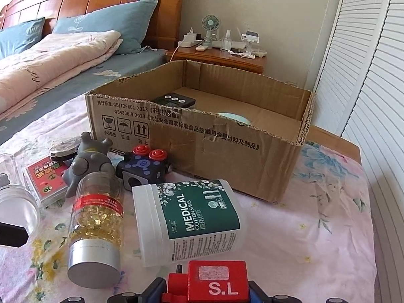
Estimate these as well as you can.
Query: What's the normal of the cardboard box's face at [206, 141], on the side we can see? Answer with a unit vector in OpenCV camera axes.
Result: [-0.41, 0.46, -0.79]
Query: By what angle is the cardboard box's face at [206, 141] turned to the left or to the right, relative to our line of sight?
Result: To the left by 26 degrees
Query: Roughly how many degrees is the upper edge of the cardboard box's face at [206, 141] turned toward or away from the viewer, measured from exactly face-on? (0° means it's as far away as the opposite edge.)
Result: Toward the viewer by 28 degrees
